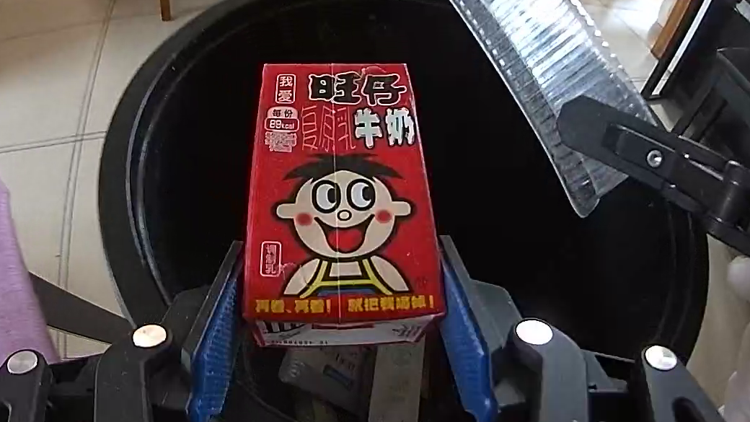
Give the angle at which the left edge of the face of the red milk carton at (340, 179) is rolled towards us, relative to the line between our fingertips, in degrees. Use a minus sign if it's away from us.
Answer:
2
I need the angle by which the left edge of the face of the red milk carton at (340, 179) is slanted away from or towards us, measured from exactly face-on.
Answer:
towards us by 3°
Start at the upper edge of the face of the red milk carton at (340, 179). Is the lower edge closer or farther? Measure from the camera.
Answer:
closer
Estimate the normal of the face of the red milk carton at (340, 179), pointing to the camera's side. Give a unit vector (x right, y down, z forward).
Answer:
[0.11, -0.46, -0.88]
